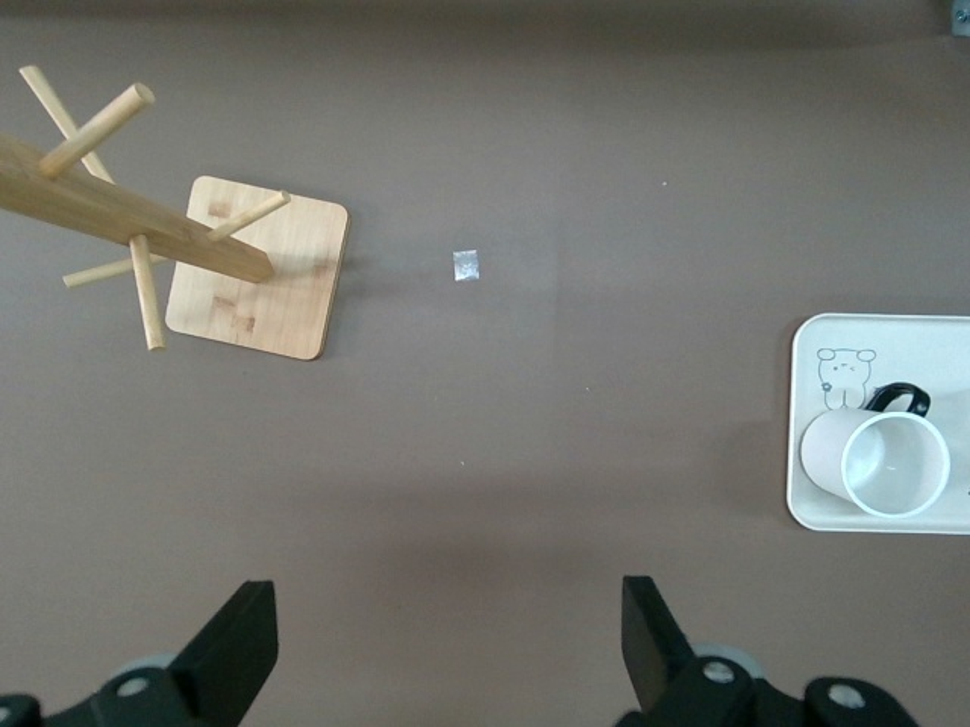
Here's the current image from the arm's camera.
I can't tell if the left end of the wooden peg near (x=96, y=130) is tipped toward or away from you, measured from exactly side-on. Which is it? away from me
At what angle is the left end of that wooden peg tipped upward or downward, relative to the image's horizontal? 39° downward
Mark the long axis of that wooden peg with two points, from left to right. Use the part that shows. (x=42, y=174) and (x=148, y=89)
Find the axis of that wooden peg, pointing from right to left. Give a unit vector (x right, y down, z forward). x=-0.86, y=0.39, z=0.33
